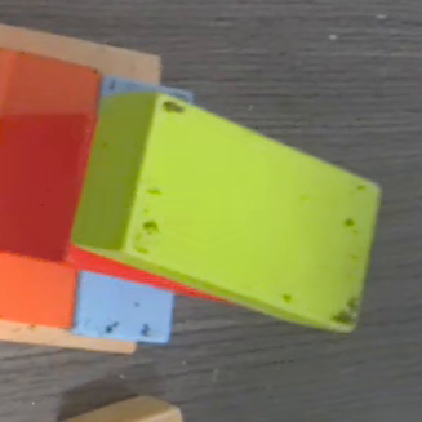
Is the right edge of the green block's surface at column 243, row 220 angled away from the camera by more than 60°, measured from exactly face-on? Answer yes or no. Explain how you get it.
Normal (right, down, forward): (0.73, 0.04, -0.68)
Result: no

